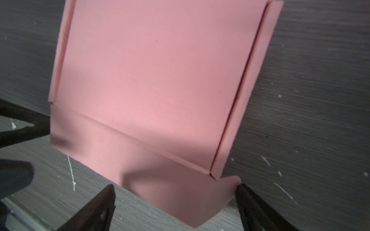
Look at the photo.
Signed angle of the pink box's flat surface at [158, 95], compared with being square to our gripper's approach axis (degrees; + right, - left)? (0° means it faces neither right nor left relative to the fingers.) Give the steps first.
Normal (right, down, forward): [-0.20, 0.02, -0.98]
Fingers: [-0.07, -0.44, 0.89]
Result: -17
